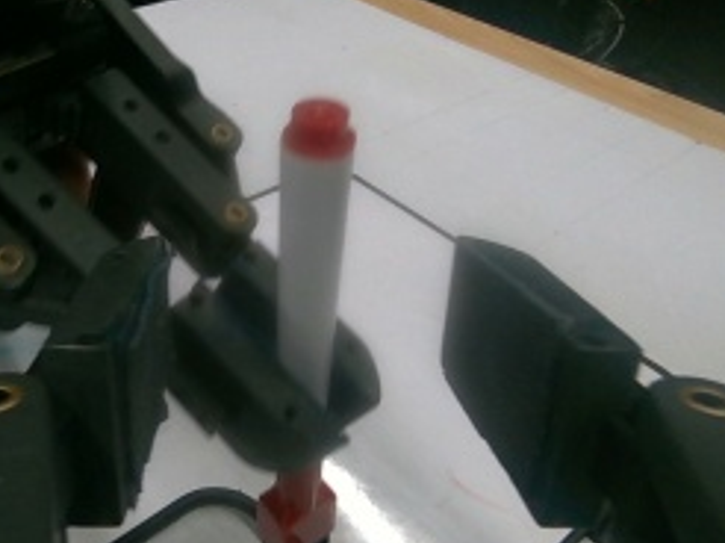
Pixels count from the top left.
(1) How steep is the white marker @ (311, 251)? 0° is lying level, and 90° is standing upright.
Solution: 85°
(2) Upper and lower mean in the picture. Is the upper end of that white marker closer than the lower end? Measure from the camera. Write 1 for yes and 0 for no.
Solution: 1
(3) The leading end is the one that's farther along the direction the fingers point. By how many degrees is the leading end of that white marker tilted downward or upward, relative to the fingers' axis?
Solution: 72° downward
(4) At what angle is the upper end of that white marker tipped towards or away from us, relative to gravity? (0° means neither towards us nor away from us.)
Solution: 5° away from us
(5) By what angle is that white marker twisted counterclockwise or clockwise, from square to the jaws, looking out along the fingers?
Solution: 0°
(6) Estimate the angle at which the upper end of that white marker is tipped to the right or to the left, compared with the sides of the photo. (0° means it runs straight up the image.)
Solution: 4° to the right
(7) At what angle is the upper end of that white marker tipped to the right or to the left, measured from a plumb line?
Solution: 1° to the left
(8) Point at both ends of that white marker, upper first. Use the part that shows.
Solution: (323, 99) and (300, 401)
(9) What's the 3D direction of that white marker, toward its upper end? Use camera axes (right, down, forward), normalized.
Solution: [0.11, -0.81, -0.58]
